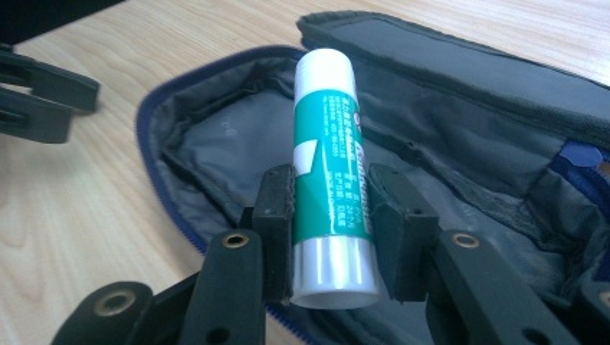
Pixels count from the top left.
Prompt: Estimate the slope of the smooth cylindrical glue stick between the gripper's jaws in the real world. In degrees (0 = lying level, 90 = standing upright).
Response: 7°.

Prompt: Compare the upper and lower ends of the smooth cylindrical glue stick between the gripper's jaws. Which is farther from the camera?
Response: Upper.

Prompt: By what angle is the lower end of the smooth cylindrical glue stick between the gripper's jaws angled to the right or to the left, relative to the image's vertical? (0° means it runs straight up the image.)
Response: 4° right.

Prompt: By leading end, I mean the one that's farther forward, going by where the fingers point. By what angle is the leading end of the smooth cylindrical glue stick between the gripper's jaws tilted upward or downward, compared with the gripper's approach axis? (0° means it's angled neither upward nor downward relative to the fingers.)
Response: 41° up.

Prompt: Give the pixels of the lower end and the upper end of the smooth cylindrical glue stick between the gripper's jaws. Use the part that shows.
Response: column 340, row 308 and column 320, row 49

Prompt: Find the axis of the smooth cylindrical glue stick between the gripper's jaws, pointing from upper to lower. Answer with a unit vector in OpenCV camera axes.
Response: [0.03, 0.86, -0.52]

